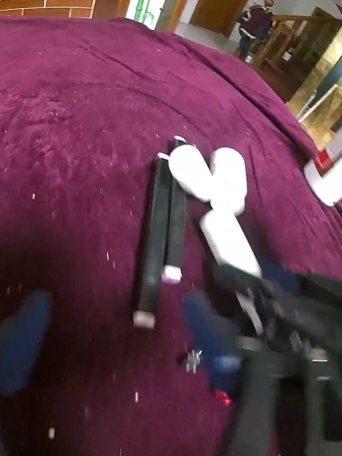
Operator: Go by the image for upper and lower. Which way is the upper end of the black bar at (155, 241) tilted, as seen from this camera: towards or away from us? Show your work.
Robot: Ends: upper (163, 153); lower (143, 328)
Axis, lower to upper (right, down, forward): [0.06, -0.85, 0.53]
Result: Away.
